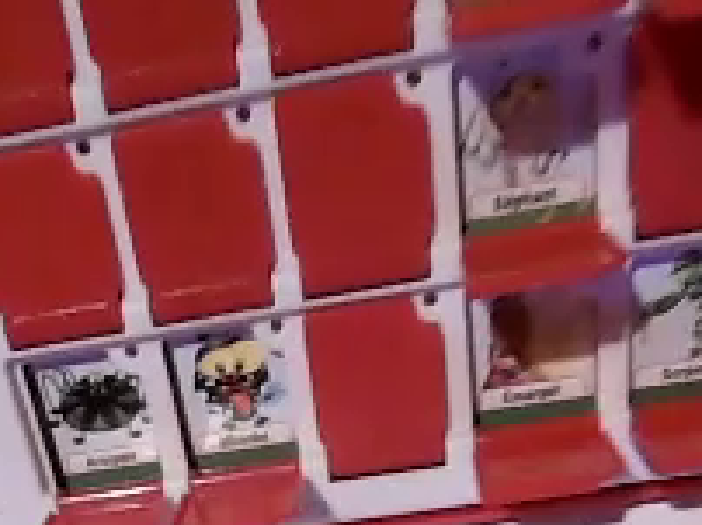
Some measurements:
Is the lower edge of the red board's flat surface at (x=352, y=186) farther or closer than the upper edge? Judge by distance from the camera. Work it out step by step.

Normal (right, down, forward): x=0.02, y=0.25, z=-0.97
Result: farther

